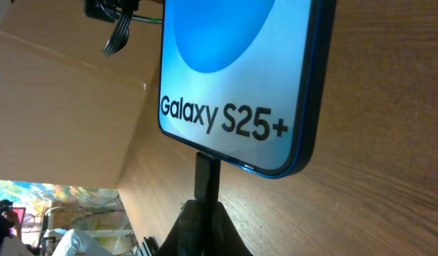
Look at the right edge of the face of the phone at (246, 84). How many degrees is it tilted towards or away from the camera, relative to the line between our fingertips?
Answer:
towards by 48°
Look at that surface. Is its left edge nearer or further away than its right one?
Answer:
further away
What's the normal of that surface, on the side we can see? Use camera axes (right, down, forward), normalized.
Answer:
[-0.72, 0.01, -0.70]
